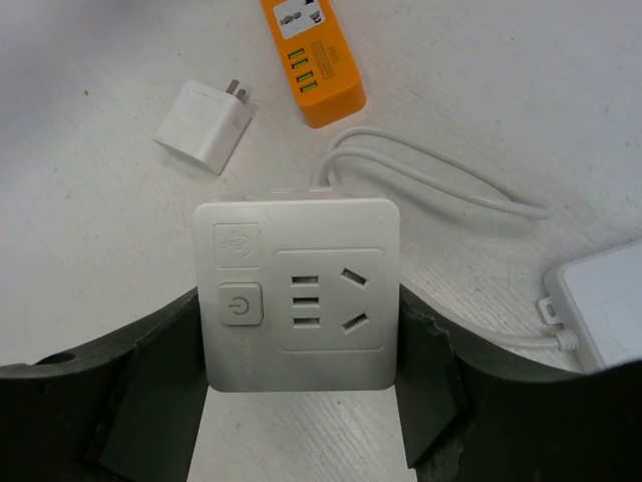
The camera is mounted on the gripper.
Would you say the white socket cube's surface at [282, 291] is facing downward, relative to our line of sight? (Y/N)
Y
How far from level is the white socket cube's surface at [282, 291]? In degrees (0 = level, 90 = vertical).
27 degrees.
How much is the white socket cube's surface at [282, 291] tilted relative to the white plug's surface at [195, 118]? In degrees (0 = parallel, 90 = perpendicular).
26 degrees.
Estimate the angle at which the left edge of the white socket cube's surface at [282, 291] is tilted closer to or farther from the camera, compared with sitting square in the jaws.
Closer by 1 degree.
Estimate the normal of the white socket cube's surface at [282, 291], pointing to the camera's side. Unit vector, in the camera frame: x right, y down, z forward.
[0.01, 0.15, -0.99]
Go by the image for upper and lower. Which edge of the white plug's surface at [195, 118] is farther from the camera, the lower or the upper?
Upper.
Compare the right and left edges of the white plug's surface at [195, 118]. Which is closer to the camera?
Right.
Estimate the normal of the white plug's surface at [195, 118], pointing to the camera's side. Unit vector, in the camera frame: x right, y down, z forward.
[-0.23, -0.23, -0.94]
